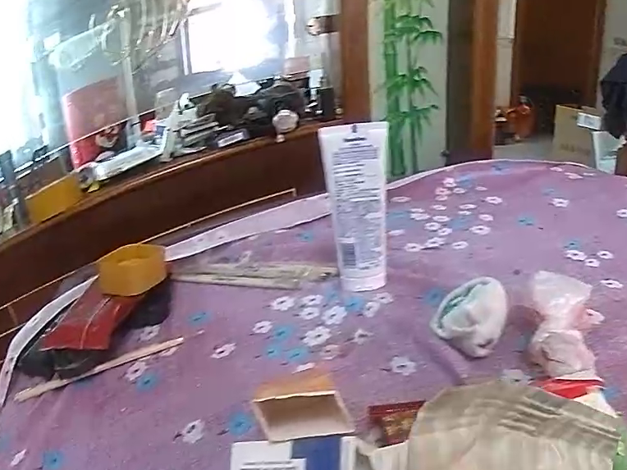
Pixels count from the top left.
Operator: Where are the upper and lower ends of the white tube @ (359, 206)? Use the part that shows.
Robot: (359, 122) and (362, 291)
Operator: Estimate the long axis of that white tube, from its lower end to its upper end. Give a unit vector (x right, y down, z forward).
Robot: [-0.09, -0.96, -0.25]
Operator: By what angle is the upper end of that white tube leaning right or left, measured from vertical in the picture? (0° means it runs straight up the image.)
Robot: 1 degree left.
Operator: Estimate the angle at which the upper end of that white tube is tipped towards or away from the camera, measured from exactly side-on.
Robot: 12 degrees towards.
